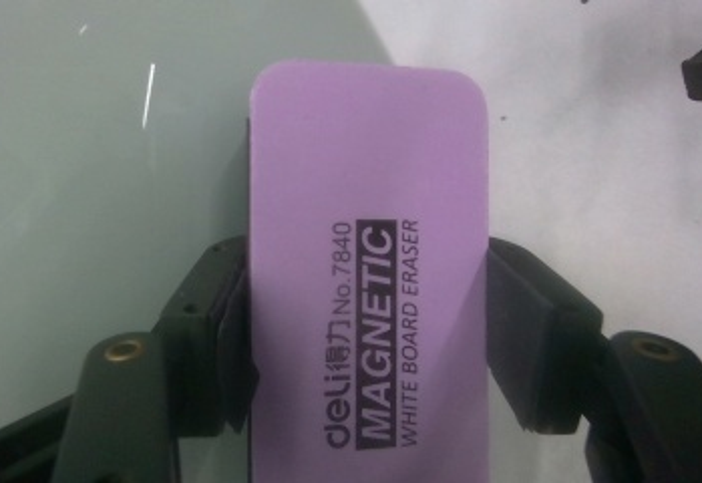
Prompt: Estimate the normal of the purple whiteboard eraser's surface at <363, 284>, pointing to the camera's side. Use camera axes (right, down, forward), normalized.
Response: x=0.19, y=-0.07, z=-0.98

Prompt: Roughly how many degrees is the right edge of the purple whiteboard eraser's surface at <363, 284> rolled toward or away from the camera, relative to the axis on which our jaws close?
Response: 7° away

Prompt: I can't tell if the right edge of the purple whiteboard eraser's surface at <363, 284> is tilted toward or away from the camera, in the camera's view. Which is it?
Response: Away

